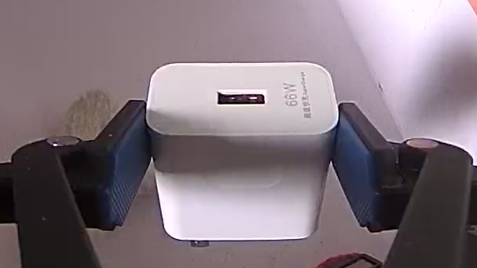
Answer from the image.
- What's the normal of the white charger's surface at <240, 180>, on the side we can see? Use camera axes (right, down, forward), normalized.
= x=-0.03, y=0.64, z=-0.77
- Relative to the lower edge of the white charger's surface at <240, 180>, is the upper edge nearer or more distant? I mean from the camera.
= Nearer
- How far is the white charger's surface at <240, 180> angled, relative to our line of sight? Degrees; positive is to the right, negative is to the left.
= -2
